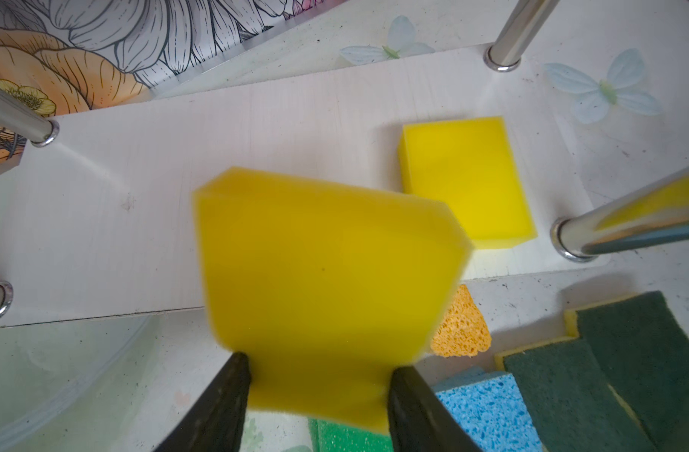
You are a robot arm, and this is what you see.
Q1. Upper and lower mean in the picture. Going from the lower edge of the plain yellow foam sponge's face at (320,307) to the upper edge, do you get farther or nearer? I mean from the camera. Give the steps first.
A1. Normal (right, down, forward): [-0.02, 0.44, -0.90]
Result: Nearer.

